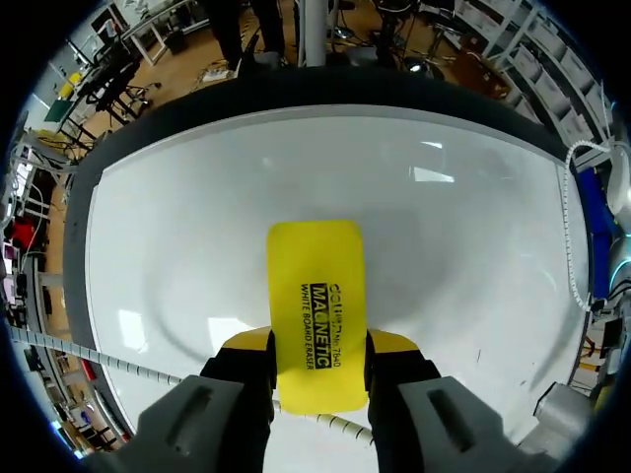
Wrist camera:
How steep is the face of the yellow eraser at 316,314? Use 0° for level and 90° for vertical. 4 degrees
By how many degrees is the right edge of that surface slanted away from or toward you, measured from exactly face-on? 1 degree away from me
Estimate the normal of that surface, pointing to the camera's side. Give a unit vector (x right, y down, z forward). [0.01, -0.21, -0.98]
